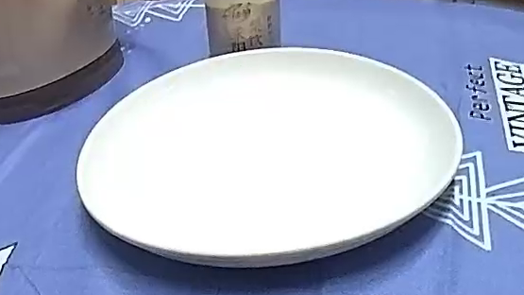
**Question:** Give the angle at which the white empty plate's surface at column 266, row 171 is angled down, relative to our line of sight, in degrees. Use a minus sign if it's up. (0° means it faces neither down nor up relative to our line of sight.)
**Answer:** -53

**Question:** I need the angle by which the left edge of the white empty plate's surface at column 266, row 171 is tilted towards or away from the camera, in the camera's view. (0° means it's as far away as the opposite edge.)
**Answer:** Away from the camera by 7 degrees

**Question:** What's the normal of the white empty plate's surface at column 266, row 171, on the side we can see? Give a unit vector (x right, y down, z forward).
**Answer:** (-0.07, -0.82, -0.56)

